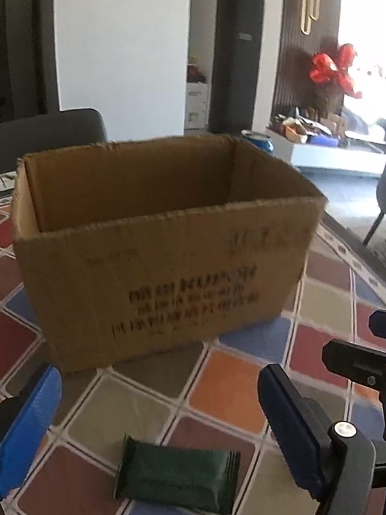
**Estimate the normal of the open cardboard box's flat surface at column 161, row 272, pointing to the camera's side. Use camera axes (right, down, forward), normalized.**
(0.38, 0.62, -0.69)

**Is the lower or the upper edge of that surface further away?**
The lower edge.

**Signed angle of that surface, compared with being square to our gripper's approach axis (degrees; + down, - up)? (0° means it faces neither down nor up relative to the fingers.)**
30

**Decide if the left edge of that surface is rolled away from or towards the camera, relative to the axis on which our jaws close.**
Towards the camera.

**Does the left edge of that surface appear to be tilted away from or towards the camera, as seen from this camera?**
Towards the camera.

